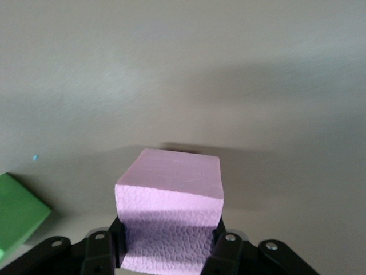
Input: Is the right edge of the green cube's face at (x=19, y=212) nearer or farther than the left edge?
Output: Farther
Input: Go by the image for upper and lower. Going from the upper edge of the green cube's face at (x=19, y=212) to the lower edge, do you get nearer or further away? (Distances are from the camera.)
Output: Nearer
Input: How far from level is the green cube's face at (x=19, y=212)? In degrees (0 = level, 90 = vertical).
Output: 90 degrees
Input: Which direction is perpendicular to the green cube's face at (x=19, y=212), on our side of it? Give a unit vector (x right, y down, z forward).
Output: [0.71, -0.67, -0.21]
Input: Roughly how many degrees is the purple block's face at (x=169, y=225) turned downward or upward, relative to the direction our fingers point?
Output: 11 degrees down
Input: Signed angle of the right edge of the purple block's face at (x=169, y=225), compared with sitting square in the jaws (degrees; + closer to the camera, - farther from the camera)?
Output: 4
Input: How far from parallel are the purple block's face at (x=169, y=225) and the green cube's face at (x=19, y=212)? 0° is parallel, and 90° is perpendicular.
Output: 88 degrees
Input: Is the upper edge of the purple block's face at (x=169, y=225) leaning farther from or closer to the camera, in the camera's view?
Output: Closer
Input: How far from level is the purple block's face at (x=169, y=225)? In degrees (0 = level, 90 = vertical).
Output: 3 degrees
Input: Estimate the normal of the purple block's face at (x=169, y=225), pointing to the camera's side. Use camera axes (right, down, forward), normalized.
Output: [-0.07, 0.27, -0.96]
